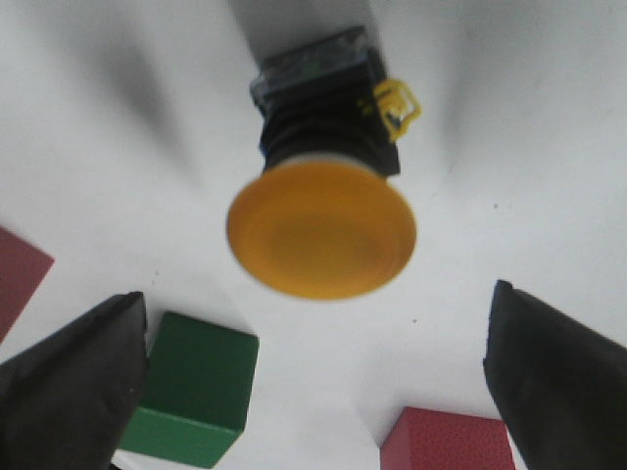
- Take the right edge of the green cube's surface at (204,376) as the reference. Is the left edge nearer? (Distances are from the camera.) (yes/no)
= Yes
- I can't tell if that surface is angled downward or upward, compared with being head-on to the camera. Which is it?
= Upward
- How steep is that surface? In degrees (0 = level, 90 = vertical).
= 88°
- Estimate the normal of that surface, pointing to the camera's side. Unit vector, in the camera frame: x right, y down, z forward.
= (0.40, -0.62, -0.68)
